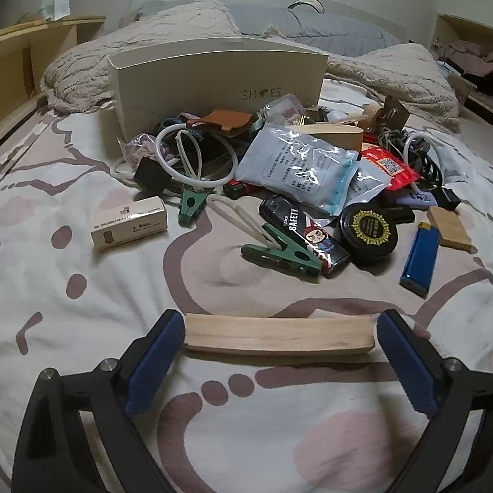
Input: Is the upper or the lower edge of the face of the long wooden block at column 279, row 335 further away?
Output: Upper
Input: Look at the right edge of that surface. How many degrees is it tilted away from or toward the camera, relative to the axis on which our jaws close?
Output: Away by 2°
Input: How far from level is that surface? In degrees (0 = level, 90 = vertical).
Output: 6°
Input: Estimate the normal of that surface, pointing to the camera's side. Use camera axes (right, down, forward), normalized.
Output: x=-0.04, y=-0.65, z=-0.76
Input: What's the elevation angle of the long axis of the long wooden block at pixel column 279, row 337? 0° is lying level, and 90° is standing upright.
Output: 3°
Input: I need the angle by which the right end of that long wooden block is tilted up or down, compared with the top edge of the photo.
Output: Down by 1°
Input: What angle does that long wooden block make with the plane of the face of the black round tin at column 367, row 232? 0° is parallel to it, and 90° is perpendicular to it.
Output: 0°
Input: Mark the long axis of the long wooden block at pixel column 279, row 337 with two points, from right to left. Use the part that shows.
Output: column 374, row 334 and column 184, row 331
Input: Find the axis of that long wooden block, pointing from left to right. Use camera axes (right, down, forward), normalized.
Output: x=1.00, y=0.03, z=-0.08
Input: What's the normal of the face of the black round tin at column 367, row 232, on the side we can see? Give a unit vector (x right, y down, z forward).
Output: x=-0.05, y=-0.48, z=-0.87
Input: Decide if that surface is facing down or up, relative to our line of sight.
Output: Up
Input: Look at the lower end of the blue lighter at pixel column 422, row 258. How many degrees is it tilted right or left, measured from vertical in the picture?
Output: Left by 16°
